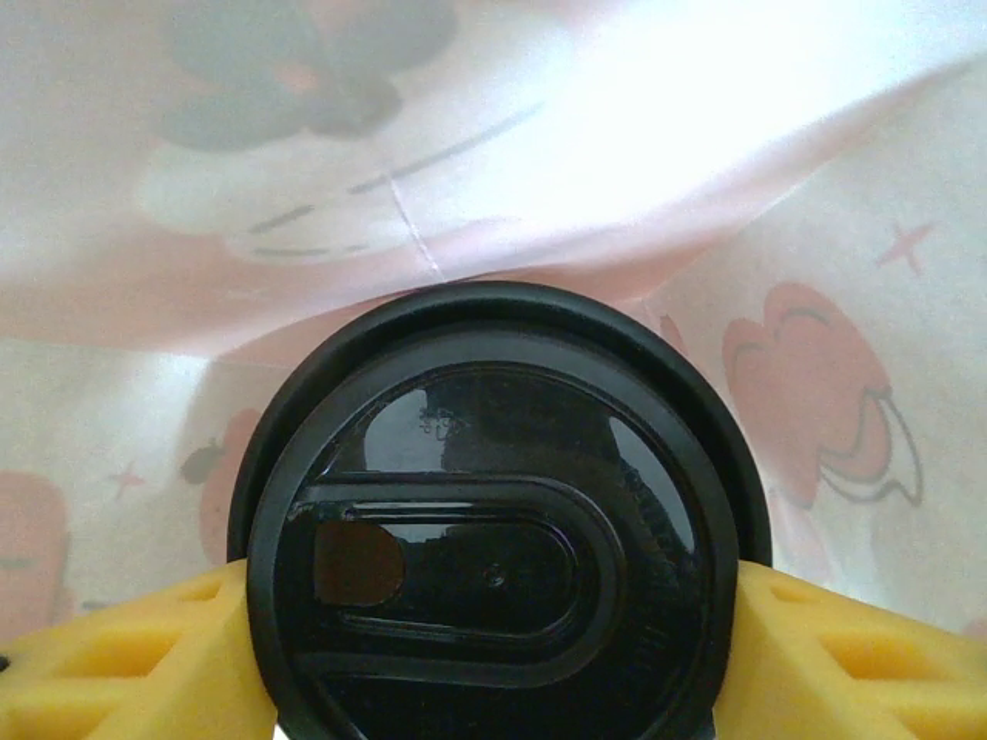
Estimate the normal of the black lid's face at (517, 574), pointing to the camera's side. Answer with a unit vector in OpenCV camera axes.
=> [0.01, -0.06, -1.00]
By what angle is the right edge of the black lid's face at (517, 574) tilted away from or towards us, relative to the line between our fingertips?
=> Away by 2 deg.
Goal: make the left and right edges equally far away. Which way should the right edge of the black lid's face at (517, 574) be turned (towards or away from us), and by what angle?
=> Turn it towards us by 3 deg.
